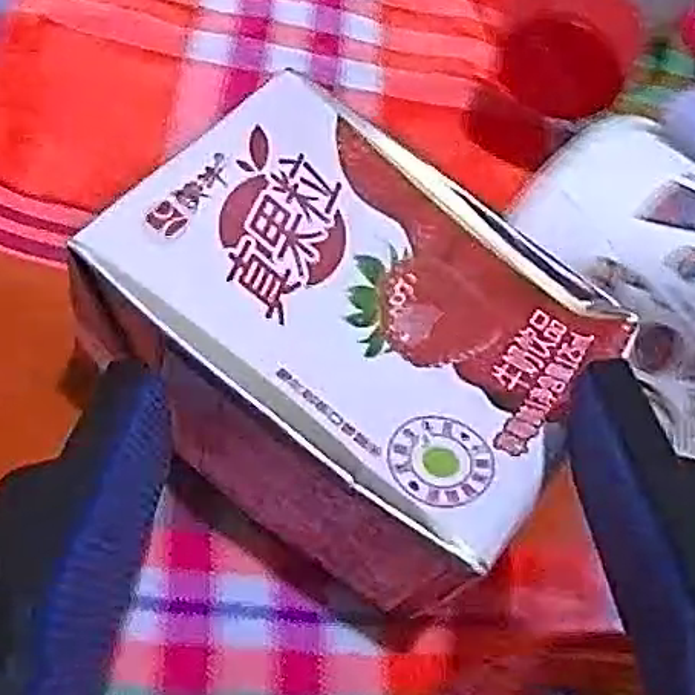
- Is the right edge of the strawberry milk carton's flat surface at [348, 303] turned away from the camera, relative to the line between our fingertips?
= yes
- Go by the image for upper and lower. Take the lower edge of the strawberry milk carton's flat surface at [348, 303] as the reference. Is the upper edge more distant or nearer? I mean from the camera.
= more distant
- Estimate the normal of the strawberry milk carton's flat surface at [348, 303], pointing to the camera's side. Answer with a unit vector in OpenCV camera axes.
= x=0.23, y=-0.42, z=-0.88
